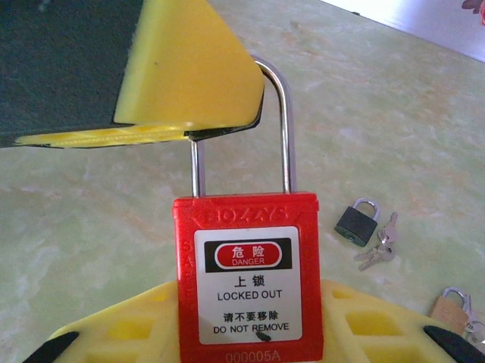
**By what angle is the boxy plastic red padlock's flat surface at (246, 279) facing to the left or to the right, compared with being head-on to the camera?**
4 deg right

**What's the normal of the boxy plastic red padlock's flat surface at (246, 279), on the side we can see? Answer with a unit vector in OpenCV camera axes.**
[0.05, -0.02, -1.00]

